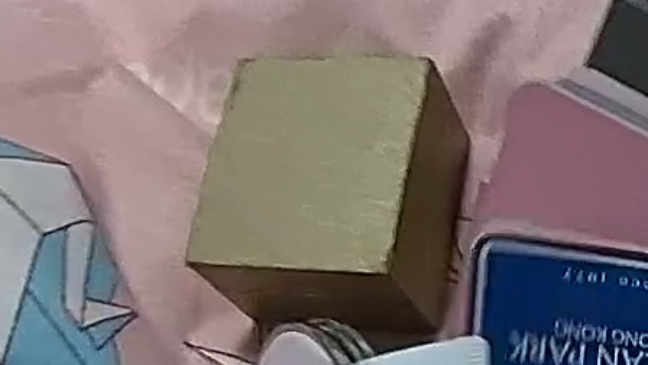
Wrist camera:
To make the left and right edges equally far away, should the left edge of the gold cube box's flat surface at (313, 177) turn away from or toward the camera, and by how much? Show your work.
Normal (right, down, forward): [-0.36, -0.46, -0.81]
Result: Turn it 25° toward the camera.
